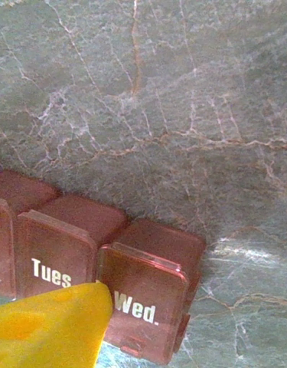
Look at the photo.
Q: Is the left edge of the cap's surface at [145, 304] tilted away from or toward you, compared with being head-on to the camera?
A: Away
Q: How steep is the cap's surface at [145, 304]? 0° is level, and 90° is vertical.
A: 1 deg
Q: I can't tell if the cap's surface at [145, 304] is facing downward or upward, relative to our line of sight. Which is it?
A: Down
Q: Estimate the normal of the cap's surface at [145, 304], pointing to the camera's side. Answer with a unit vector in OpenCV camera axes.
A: (-0.42, 0.31, -0.85)
